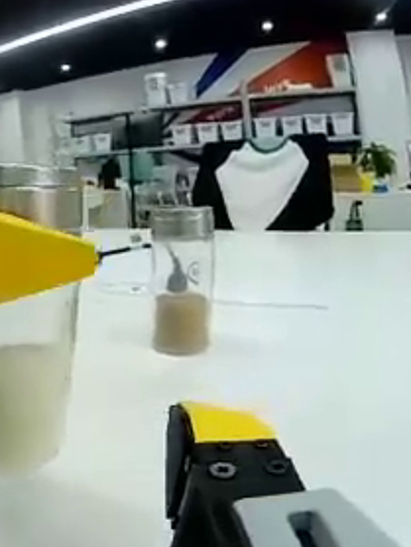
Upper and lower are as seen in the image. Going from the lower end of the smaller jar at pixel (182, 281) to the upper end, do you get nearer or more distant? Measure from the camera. Nearer.
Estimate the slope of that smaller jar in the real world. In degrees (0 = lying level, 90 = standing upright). 89 degrees.
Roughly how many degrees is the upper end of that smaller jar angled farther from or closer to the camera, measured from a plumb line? 0 degrees.
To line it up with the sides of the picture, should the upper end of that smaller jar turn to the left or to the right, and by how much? Turn it to the left by 2 degrees.
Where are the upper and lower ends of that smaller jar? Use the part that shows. (183, 207) and (177, 355)
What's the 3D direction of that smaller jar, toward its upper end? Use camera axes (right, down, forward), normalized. (0.03, -0.97, -0.22)
